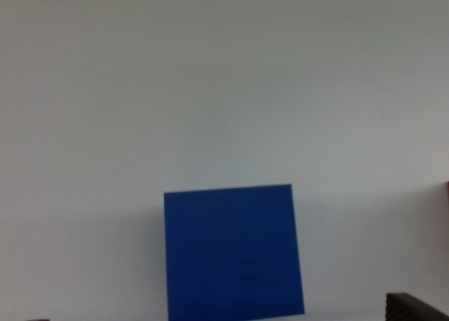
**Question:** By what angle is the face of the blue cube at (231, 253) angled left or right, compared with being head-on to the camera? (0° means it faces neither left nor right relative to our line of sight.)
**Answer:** 1 degree left.

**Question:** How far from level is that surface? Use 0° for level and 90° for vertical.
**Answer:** 3 degrees.

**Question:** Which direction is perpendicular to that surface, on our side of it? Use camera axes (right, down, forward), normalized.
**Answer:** [-0.04, -0.08, -1.00]

